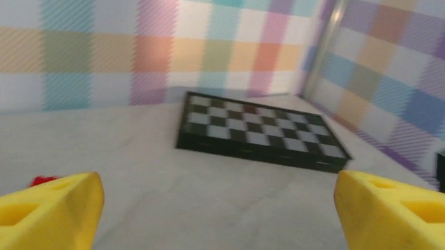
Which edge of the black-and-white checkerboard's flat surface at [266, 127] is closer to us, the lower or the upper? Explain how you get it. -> Normal (right, down, forward): x=0.21, y=-0.83, z=-0.51
Result: lower
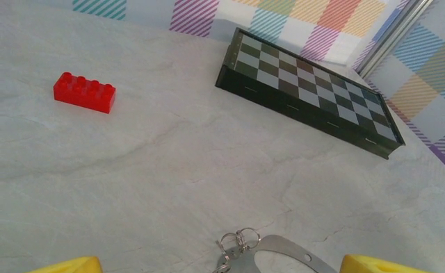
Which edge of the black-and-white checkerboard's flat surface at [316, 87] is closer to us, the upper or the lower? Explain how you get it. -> Normal (right, down, forward): x=0.35, y=-0.69, z=-0.63
Result: lower
